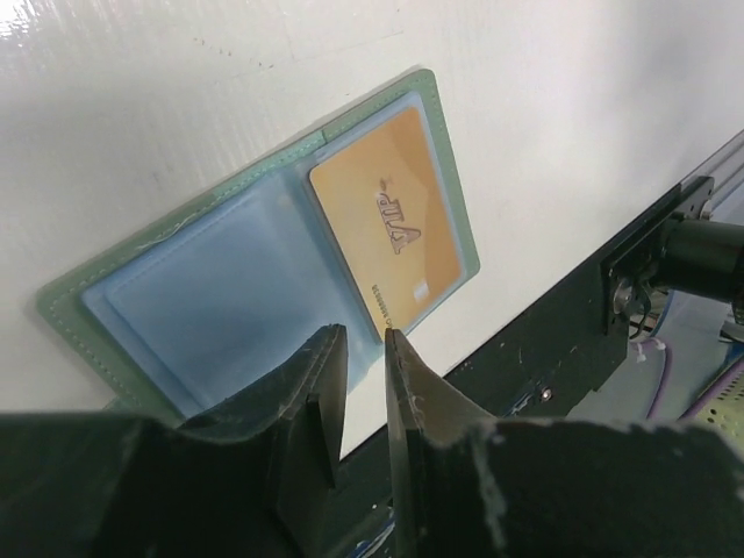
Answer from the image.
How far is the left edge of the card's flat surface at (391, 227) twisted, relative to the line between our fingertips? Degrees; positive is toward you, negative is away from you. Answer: 38
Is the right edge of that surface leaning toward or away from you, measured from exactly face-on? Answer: Away.
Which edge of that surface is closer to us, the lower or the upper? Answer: Upper.
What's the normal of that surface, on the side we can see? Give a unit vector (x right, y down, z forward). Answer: x=0.60, y=0.30, z=-0.74
